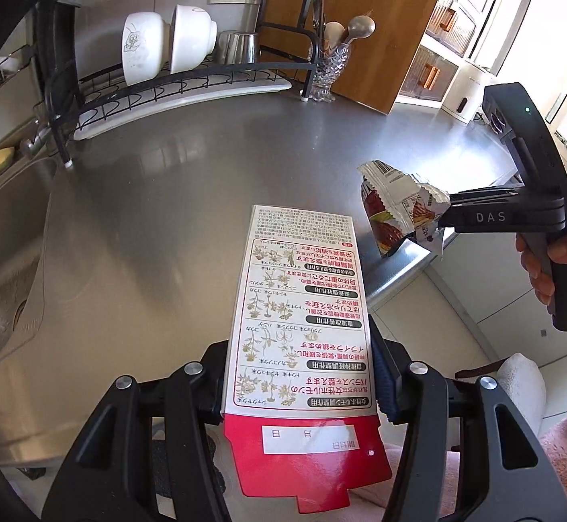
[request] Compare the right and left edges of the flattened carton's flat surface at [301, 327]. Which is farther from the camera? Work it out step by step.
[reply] Normal (right, down, forward): (0.09, -0.64, -0.76)
Result: The right edge.
